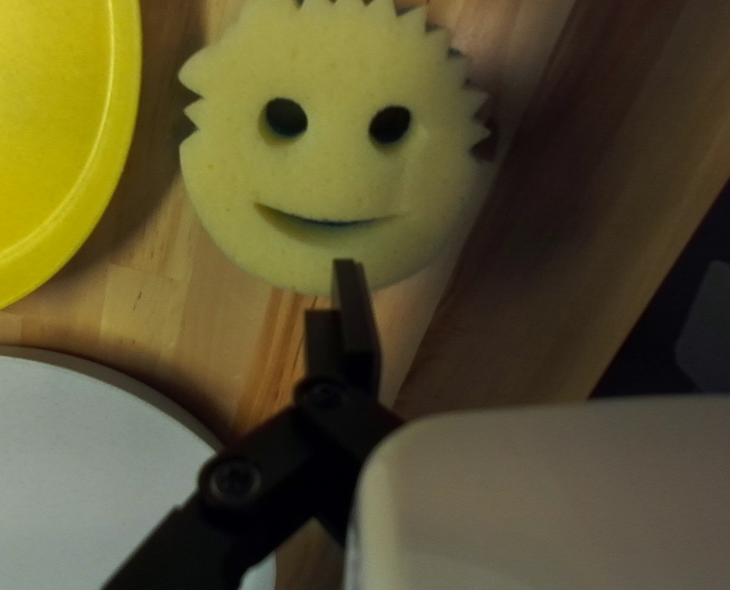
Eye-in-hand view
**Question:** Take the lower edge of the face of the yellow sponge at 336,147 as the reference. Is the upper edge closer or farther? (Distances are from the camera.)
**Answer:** Closer.

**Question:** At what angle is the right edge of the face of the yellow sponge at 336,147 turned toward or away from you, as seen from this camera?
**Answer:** 1 degree away.

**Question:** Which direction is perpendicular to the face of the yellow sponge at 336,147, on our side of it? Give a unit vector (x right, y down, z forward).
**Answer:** (0.06, 0.40, -0.91)

